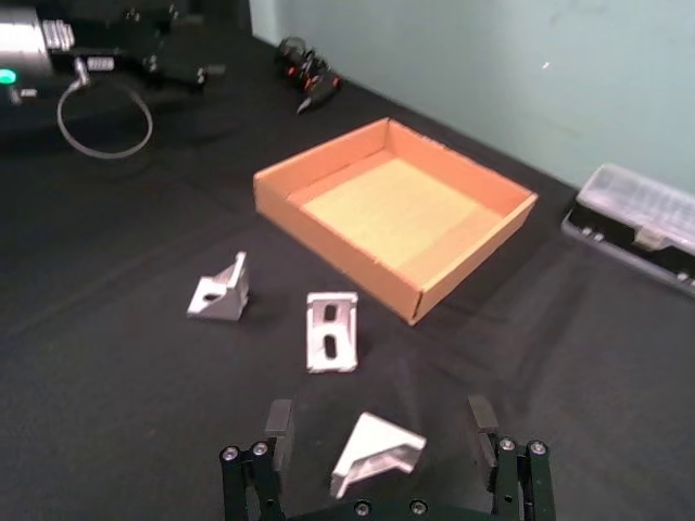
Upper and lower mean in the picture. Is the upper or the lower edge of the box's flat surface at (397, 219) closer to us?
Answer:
lower
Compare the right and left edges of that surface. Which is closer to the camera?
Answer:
left
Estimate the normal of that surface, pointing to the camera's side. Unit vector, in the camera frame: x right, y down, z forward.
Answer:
x=0.12, y=-0.71, z=-0.69
